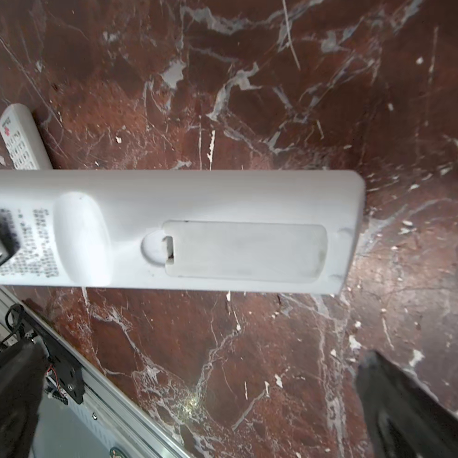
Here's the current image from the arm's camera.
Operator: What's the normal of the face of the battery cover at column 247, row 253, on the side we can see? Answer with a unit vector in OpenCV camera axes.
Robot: (-0.05, 0.47, -0.88)
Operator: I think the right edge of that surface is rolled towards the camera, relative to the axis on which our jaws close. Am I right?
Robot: yes
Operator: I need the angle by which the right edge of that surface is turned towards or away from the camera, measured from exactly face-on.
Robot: 0 deg
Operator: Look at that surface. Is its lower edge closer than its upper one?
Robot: no
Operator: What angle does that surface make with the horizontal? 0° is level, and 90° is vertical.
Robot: 30 deg
